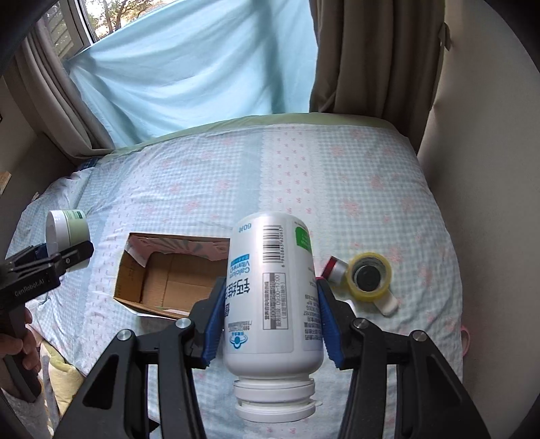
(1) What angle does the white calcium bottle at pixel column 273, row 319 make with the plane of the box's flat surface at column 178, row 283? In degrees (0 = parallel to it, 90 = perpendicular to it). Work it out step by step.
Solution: Ends: upper column 268, row 212; lower column 278, row 422
Axis, lower to upper (right, down, forward): [-0.04, -0.83, 0.56]
Other normal: [-0.11, -0.48, -0.87]
Result: 5 degrees
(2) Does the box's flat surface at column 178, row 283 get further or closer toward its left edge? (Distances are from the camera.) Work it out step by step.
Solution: Normal (right, down, forward): [-0.11, -0.48, -0.87]
Result: further
